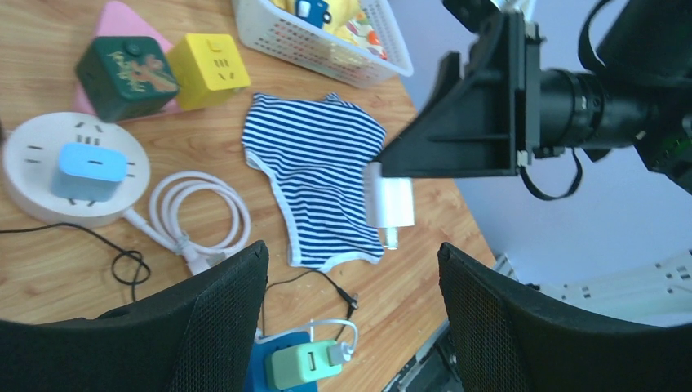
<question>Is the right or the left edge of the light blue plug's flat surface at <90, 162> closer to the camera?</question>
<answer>the left edge</answer>
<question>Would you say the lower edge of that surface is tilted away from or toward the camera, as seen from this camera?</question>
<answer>toward the camera</answer>
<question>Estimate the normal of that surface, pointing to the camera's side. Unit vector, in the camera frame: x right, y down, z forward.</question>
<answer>(0.67, -0.38, -0.64)</answer>
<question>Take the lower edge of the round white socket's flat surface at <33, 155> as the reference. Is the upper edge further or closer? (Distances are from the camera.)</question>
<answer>further</answer>
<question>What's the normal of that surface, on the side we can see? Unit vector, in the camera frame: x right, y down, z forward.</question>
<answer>(0.65, -0.40, -0.64)</answer>
